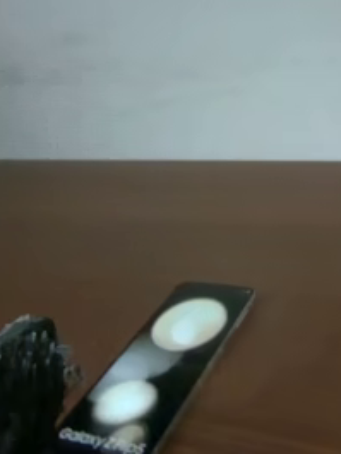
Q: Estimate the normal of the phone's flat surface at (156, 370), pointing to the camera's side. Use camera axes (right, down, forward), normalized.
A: (-0.24, -0.86, -0.45)
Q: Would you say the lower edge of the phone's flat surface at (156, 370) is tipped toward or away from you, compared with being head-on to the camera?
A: toward
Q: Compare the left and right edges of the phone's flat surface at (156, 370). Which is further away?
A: left
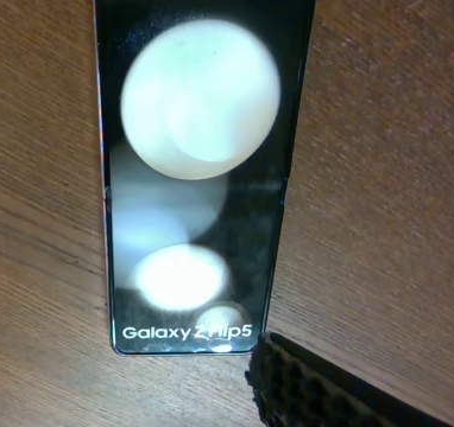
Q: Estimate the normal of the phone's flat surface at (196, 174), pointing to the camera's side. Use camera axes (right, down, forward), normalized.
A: (0.27, 0.39, -0.88)
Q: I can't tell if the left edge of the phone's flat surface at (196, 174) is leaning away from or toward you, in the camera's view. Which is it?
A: toward
